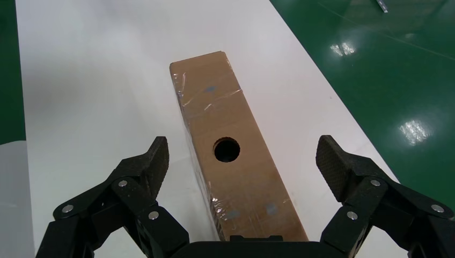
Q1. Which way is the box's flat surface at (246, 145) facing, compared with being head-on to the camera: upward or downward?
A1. Up

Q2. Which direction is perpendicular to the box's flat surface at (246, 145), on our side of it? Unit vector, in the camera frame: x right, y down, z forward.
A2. (0.03, -0.42, -0.91)

